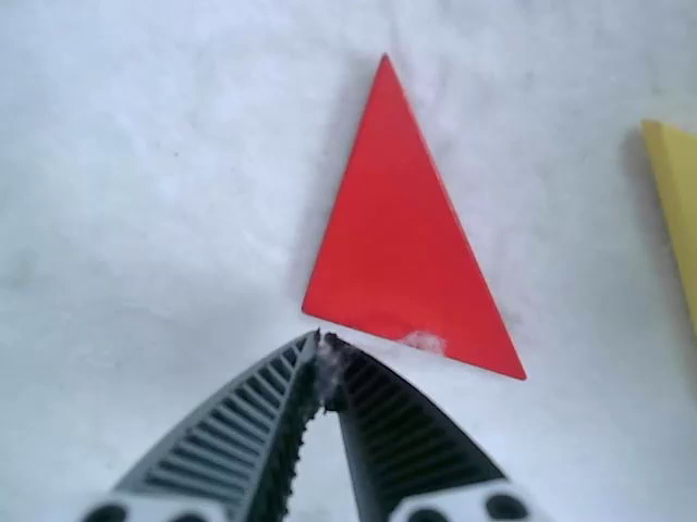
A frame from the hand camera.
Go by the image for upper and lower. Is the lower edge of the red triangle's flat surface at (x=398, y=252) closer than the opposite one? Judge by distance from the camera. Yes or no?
no
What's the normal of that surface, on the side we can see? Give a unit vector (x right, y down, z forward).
[-0.02, 0.36, -0.93]
